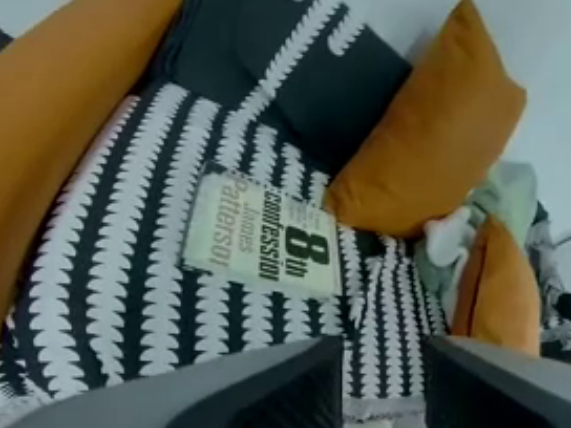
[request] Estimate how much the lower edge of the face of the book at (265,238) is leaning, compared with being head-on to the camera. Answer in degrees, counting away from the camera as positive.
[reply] -30
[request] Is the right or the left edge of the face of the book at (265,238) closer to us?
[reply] The left edge
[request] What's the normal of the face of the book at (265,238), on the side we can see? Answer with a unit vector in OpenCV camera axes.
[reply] [0.52, -0.49, -0.70]
